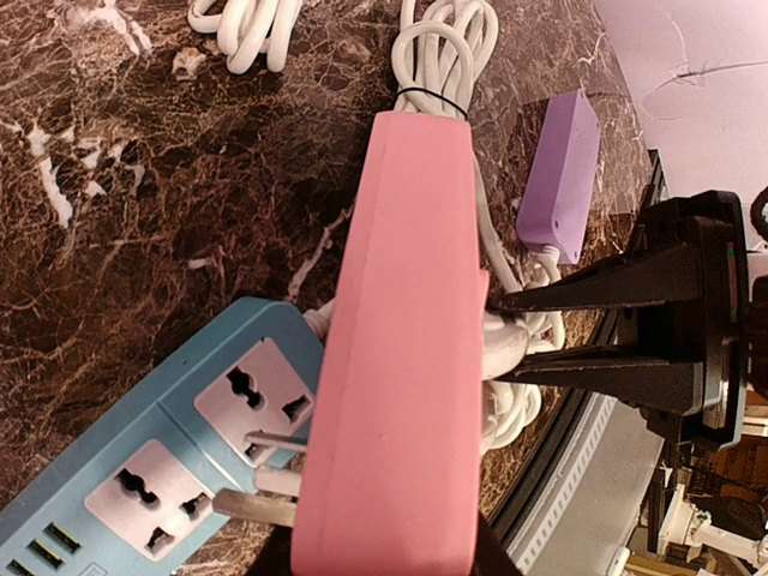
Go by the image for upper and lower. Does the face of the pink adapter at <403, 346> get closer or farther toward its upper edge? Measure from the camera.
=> Farther
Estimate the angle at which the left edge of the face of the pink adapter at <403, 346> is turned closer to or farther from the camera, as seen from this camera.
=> 3 degrees closer
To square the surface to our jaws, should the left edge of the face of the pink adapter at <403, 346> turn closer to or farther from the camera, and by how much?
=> Turn it 1 degree farther from the camera
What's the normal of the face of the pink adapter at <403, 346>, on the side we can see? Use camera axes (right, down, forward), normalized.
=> x=0.01, y=-0.55, z=-0.83
